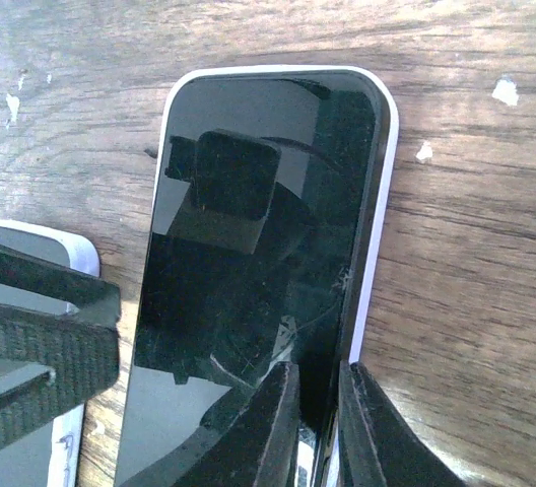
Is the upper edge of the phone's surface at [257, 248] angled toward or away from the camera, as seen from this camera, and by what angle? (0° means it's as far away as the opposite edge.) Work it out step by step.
Normal (right, down, forward): (-0.56, -0.01, -0.83)
Result: 0°
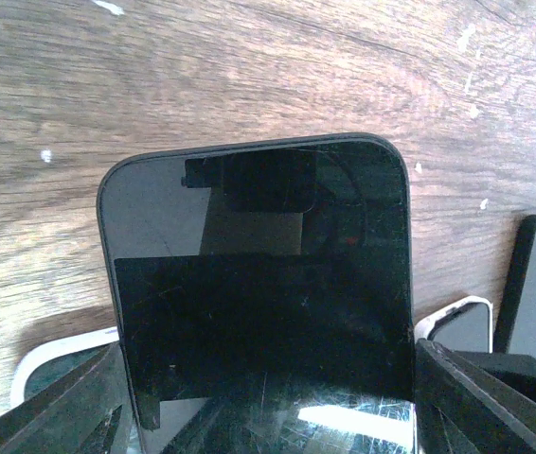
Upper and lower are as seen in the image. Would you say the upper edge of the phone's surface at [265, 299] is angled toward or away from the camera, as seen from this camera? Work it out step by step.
Normal (right, down, forward): (0.04, 0.08, -1.00)
Result: toward
